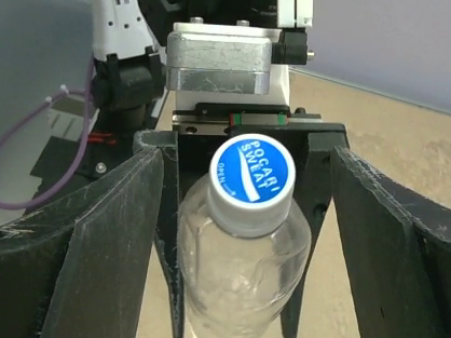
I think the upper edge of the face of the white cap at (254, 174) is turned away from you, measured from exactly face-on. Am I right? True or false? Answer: true
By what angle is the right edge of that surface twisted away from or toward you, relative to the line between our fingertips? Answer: toward by 1°
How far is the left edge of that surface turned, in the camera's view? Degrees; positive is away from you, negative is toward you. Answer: 1
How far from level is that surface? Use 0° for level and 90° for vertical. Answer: 19°
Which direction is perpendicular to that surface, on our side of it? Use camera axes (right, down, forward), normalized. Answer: x=-0.08, y=-0.43, z=-0.90
